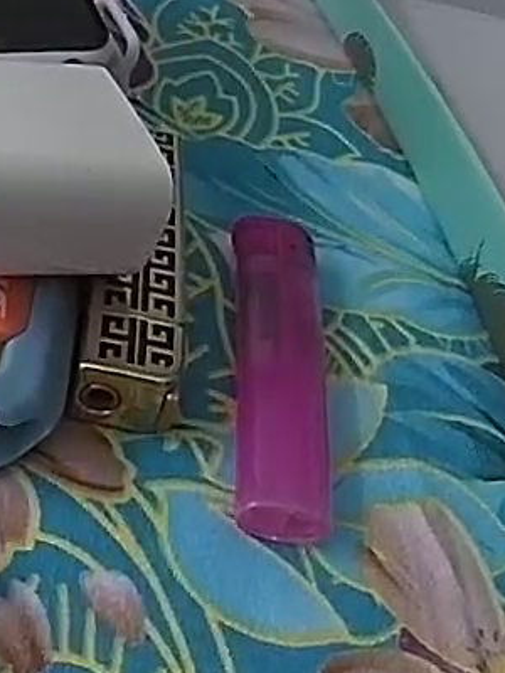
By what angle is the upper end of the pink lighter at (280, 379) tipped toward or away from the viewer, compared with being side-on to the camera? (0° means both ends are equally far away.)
42 degrees away
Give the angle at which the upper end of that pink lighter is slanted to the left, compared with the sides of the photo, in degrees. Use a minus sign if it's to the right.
0
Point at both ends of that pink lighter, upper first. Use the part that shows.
(274, 215) and (275, 543)
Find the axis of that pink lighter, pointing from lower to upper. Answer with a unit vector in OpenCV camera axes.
x=0.01, y=-0.74, z=0.68
